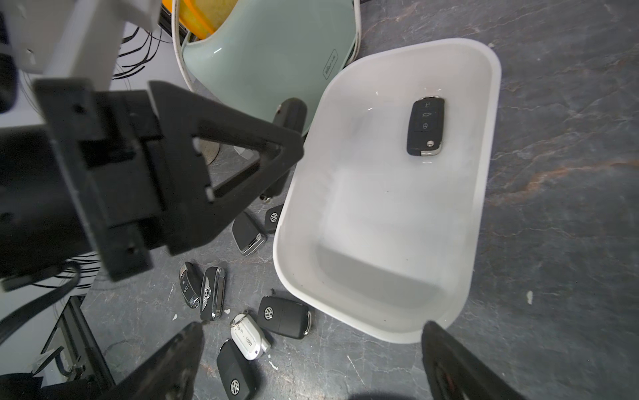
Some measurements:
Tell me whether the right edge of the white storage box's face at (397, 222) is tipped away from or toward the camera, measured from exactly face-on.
Toward
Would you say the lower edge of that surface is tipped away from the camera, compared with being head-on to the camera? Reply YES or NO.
NO
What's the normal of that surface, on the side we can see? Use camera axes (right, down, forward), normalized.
x=-0.46, y=-0.35, z=-0.82
